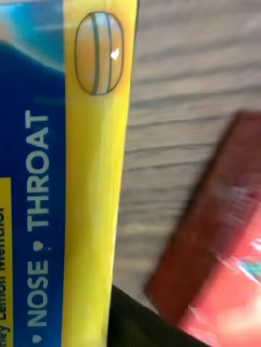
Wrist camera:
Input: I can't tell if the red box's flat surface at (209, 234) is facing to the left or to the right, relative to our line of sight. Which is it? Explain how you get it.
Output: Normal (right, down, forward): x=-0.87, y=-0.27, z=-0.41
Result: Left.
